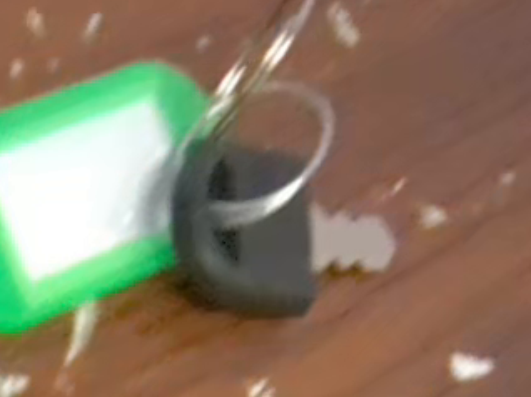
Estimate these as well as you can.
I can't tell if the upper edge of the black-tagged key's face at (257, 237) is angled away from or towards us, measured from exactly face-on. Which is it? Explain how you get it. Normal (right, down, forward): [0.65, -0.47, -0.60]
Result: Away from us.
